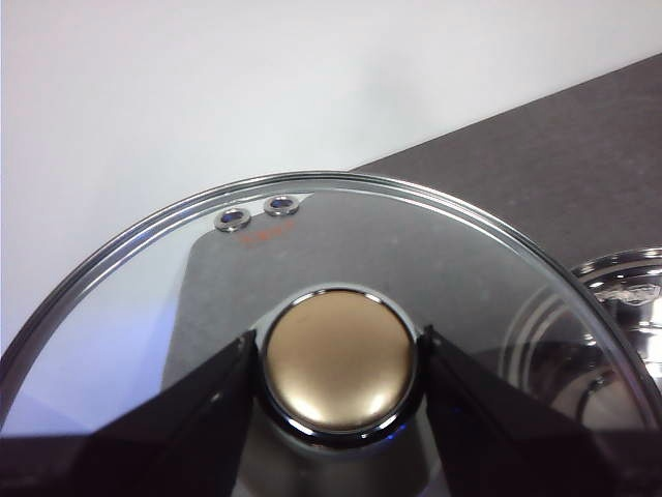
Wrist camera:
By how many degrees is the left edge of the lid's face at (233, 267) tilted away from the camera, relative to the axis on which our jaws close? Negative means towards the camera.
-2
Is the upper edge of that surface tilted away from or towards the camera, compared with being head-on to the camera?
Away from the camera.
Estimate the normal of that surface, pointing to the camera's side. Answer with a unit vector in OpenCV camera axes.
[0.01, -0.52, -0.85]
